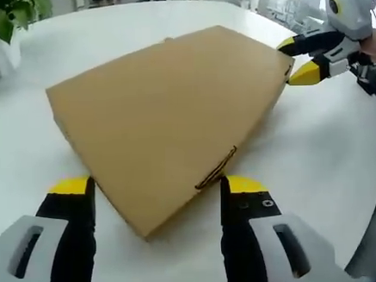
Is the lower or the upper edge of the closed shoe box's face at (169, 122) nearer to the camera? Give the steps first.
Normal (right, down, forward): x=0.13, y=-0.60, z=-0.79
Result: Lower

